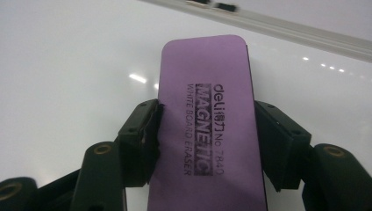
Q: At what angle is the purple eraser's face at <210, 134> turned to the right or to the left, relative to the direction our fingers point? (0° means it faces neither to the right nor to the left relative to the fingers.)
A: 12 degrees left
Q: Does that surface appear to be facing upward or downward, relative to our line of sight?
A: up
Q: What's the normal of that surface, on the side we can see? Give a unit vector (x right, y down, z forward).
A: (-0.15, -0.32, -0.93)
